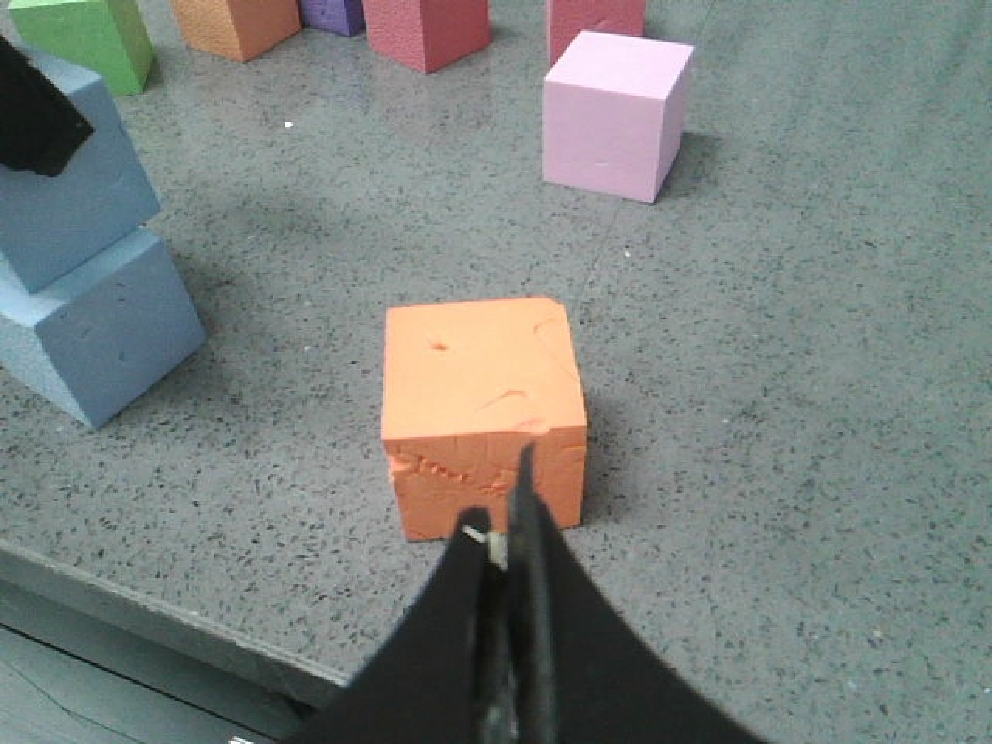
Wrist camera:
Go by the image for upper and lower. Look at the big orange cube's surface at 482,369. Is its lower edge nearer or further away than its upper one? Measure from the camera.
Nearer.

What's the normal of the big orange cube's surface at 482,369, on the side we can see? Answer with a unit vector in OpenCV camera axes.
(-0.02, -0.68, -0.74)

